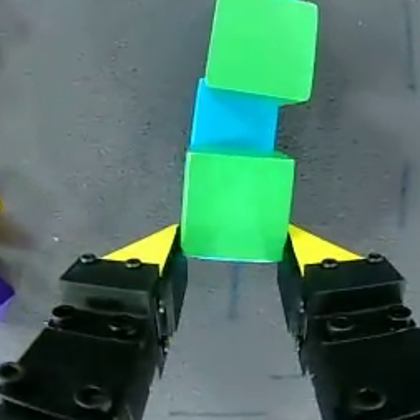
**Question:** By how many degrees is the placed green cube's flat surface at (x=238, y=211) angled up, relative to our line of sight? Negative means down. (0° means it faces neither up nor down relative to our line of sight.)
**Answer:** -18

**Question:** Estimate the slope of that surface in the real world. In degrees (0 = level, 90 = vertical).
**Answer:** 4 degrees

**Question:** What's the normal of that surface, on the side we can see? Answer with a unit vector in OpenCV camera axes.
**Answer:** (-0.02, 0.30, -0.95)

